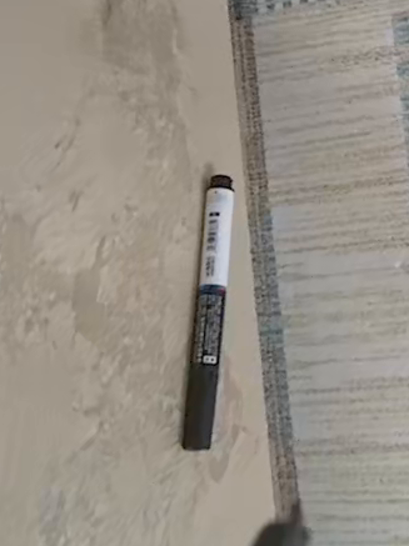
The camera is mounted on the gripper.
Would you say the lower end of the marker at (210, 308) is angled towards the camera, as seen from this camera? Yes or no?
Yes.
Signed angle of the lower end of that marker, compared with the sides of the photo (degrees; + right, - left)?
-6
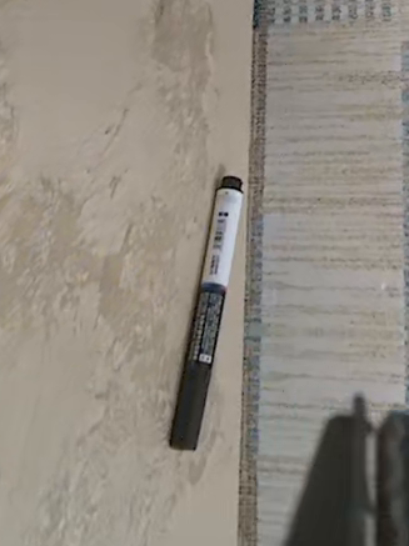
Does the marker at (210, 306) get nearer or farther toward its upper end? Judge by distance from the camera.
Farther.
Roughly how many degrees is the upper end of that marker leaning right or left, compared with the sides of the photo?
Right by 11°.
